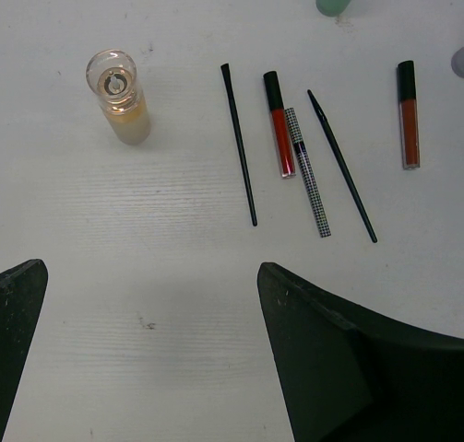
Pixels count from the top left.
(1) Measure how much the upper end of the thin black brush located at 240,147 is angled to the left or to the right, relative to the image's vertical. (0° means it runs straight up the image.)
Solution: 11° left
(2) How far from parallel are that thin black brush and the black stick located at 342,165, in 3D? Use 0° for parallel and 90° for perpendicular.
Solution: 11°
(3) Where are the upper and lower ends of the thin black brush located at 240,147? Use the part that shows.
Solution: 224,64 and 255,226
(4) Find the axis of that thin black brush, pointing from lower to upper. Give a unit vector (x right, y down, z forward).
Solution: [-0.18, -0.98, 0.04]
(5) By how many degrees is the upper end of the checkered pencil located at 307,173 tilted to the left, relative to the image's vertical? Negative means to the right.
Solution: 16
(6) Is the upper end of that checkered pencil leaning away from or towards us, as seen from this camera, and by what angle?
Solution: 4° away
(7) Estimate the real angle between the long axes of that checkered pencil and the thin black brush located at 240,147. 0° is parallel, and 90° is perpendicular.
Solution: 5°
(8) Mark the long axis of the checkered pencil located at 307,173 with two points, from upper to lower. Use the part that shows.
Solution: 288,108 and 325,237
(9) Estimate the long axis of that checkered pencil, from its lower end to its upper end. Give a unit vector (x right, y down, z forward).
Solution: [-0.27, -0.96, 0.01]
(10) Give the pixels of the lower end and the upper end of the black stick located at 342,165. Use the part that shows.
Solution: 375,242 and 309,89
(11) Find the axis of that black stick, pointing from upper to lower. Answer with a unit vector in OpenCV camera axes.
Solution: [0.37, 0.93, -0.01]
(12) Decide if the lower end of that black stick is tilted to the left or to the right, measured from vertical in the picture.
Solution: right
